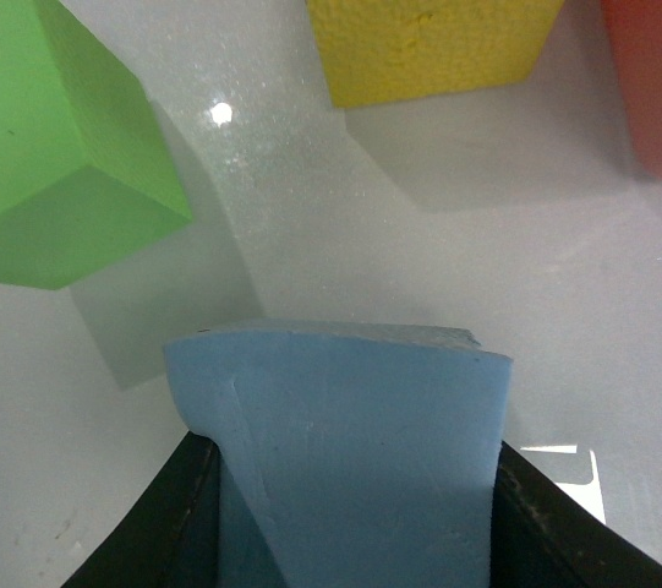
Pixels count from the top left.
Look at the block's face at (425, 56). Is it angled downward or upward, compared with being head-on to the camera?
down
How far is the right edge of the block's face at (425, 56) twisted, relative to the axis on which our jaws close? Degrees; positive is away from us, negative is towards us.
3
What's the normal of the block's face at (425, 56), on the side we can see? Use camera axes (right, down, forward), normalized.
[0.05, 0.99, -0.10]
